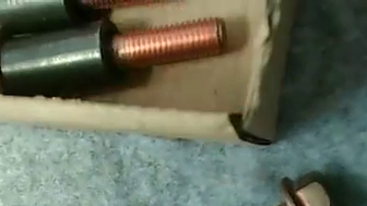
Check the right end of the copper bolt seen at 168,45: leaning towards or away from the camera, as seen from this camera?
towards
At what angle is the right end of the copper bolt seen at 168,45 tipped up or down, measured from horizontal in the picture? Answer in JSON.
{"direction": "up", "degrees": 9}
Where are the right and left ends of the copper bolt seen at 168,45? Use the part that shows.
225,36 and 113,53
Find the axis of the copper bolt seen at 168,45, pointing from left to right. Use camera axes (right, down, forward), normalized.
x=0.97, y=-0.09, z=-0.23
